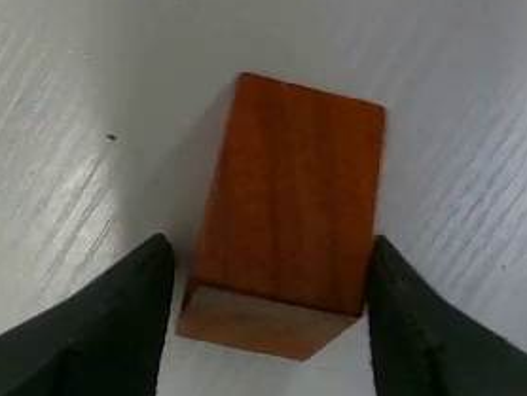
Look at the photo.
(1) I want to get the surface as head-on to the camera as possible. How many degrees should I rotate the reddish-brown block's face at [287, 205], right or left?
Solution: turn it 8° left
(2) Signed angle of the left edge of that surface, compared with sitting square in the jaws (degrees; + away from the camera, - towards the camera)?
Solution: -8
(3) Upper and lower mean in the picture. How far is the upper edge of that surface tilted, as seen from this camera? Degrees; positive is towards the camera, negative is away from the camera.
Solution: -18
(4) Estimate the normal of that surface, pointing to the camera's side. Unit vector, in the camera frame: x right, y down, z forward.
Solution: (0.10, -0.32, -0.94)
